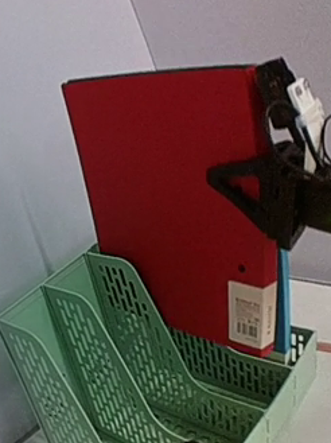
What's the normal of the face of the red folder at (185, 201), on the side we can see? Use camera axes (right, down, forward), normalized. [-0.58, 0.43, -0.69]
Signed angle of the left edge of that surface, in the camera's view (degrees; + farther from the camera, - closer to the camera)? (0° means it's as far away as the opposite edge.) 37
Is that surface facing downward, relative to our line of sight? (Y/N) Y
